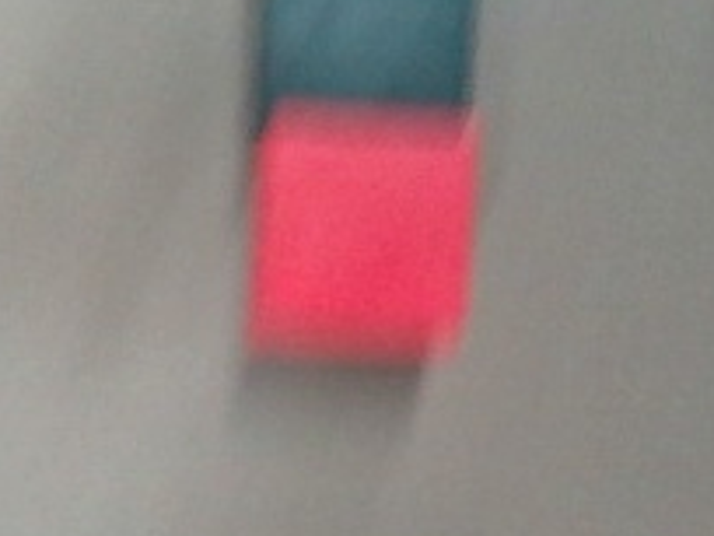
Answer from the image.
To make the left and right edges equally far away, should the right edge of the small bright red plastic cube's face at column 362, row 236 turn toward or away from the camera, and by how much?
turn it toward the camera by 4°
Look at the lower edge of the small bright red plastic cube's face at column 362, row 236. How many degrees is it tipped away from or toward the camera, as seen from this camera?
away by 3°
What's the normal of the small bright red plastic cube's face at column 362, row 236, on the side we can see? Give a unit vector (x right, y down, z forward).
[0.06, 0.08, -0.99]
